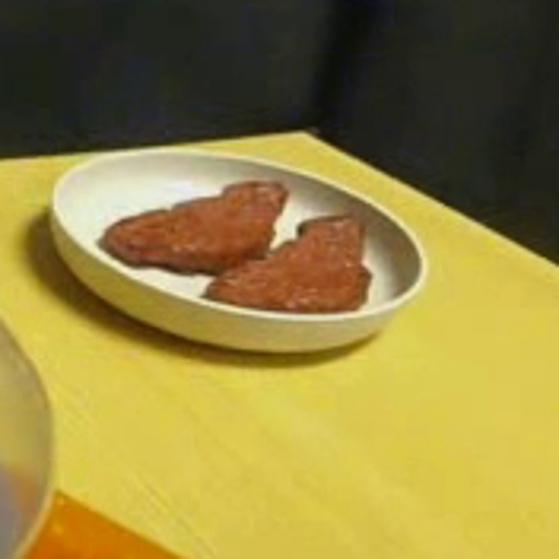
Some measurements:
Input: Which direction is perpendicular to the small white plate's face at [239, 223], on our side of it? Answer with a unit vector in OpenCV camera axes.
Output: x=0.28, y=-0.83, z=-0.48
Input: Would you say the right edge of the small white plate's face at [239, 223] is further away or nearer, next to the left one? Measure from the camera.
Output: further away
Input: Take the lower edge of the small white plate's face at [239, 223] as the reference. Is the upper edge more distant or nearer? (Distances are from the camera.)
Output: more distant
